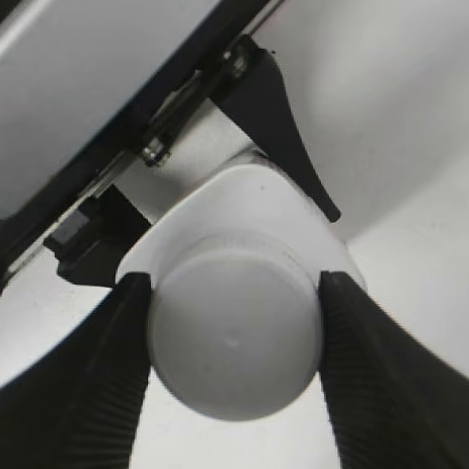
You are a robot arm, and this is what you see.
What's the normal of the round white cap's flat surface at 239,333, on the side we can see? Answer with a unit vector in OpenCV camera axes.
(0.02, 0.16, -0.99)

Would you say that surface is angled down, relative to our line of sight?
Yes.

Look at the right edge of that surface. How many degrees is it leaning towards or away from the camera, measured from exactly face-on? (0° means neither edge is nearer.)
2 degrees away.

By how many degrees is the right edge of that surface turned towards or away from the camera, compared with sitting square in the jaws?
0 degrees.

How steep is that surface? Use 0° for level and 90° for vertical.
11 degrees.

